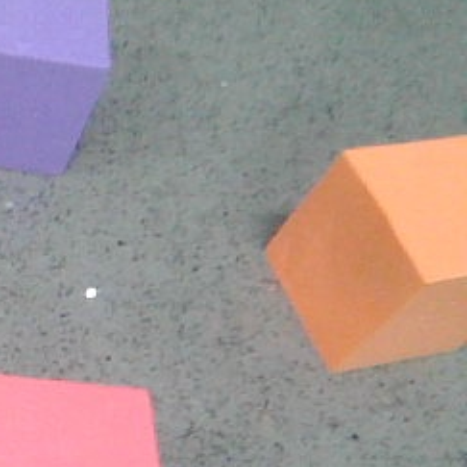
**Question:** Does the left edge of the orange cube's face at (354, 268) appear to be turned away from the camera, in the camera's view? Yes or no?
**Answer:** yes

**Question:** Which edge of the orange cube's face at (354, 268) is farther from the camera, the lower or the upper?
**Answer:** the lower edge

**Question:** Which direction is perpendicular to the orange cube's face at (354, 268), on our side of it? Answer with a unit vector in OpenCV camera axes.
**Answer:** (-0.83, 0.11, -0.54)

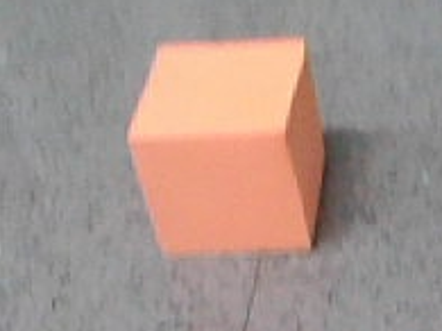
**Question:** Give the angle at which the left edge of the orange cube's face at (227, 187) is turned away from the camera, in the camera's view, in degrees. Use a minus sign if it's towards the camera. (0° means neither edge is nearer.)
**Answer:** 10

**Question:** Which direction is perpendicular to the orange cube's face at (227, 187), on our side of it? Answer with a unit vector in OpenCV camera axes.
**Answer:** (-0.13, 0.67, -0.73)

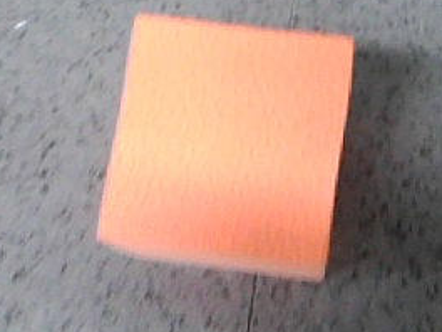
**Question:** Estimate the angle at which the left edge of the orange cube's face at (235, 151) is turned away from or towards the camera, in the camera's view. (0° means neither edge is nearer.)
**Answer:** away from the camera by 2 degrees

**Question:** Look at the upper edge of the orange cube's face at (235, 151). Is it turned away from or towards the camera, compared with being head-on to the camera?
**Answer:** away from the camera

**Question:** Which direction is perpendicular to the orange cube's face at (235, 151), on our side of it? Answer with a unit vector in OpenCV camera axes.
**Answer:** (-0.06, -0.20, -0.98)

